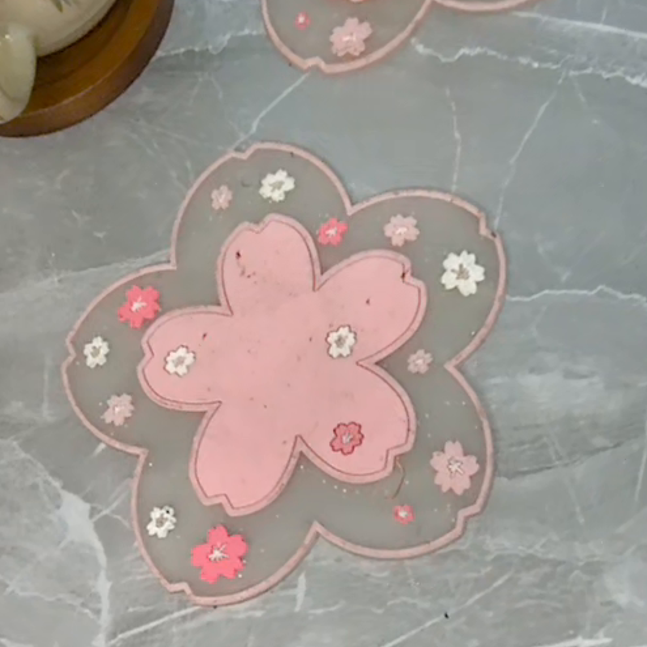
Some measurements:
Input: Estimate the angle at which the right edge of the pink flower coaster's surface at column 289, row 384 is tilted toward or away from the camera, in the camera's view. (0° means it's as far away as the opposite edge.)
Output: toward the camera by 14°
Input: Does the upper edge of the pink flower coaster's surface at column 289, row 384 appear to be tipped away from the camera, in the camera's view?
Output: yes
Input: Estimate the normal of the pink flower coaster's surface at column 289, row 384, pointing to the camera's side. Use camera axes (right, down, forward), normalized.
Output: x=-0.19, y=-0.43, z=-0.88
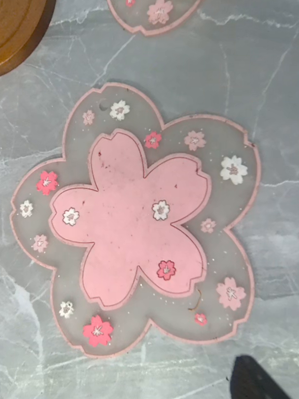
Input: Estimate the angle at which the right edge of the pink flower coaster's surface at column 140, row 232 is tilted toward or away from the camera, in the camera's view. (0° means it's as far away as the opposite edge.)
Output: toward the camera by 12°
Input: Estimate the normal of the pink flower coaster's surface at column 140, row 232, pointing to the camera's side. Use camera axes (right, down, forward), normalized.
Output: x=-0.18, y=-0.04, z=-0.98
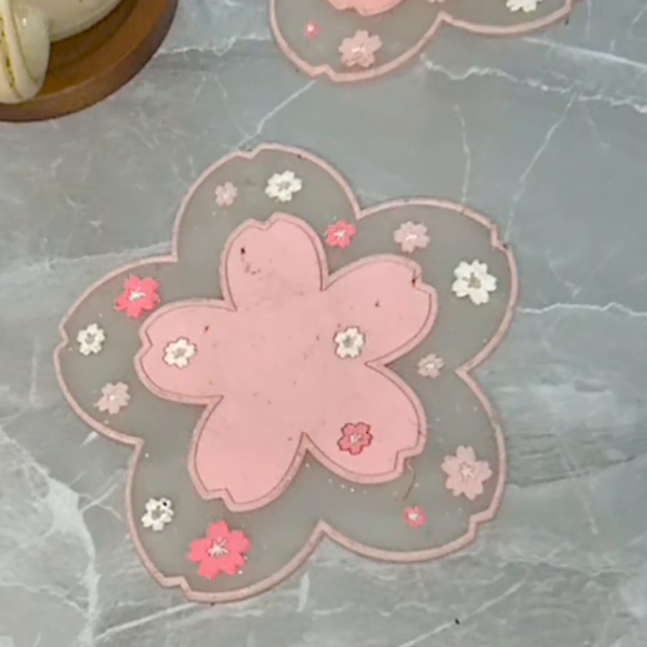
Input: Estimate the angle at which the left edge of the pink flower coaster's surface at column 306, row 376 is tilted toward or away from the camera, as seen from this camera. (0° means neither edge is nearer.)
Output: away from the camera by 5°
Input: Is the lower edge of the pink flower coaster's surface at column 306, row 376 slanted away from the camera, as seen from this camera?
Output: no
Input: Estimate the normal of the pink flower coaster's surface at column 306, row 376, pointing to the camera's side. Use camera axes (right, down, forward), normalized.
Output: x=-0.06, y=-0.48, z=-0.88
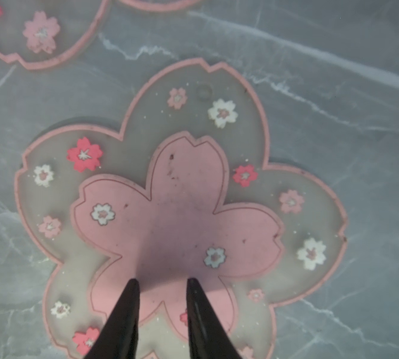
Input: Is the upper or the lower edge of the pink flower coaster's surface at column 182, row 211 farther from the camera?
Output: the lower edge
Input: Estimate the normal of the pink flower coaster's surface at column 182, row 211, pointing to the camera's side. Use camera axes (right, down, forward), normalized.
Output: x=0.15, y=0.18, z=-0.97
